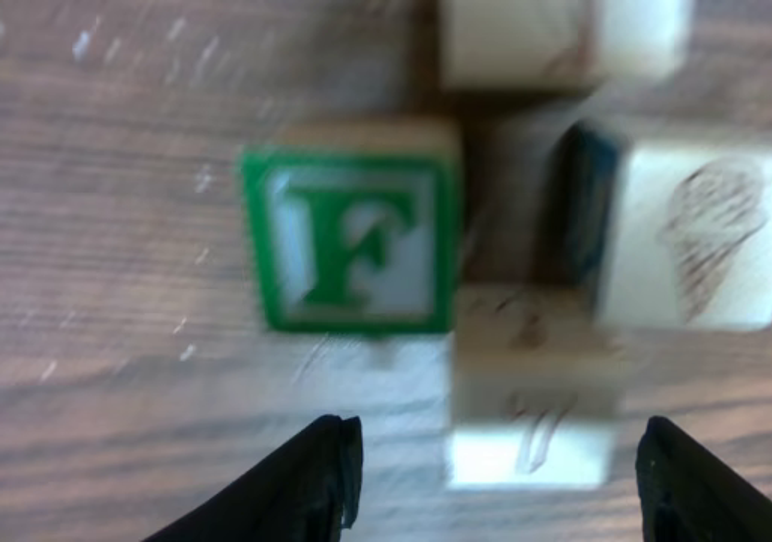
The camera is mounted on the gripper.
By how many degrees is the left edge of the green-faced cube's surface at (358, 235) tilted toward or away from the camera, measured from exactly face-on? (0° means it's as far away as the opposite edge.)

Away by 11°

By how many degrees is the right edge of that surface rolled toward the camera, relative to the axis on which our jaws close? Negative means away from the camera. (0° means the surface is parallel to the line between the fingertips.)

-3

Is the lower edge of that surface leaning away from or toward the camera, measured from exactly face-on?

Away

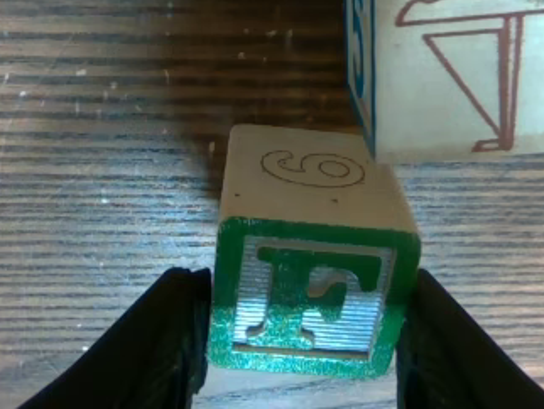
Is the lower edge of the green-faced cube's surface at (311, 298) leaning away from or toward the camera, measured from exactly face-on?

Away

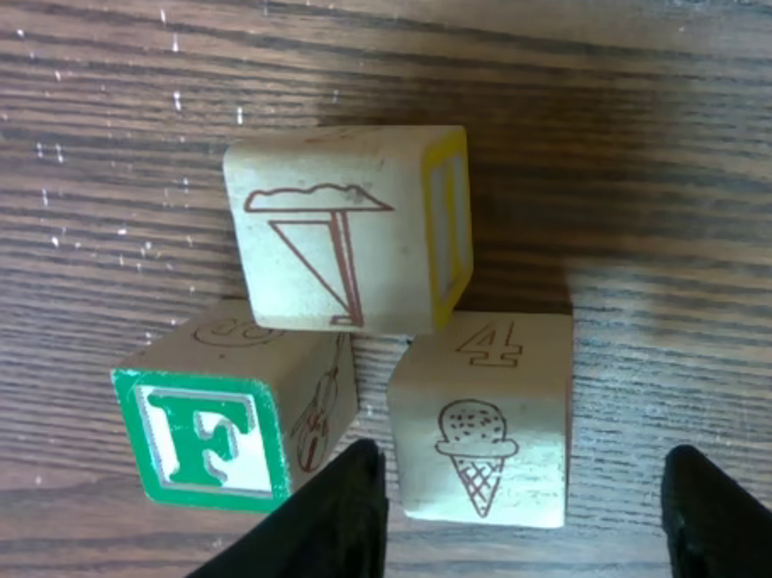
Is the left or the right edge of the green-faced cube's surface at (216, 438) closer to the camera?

Right

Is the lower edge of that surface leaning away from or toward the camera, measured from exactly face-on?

Away

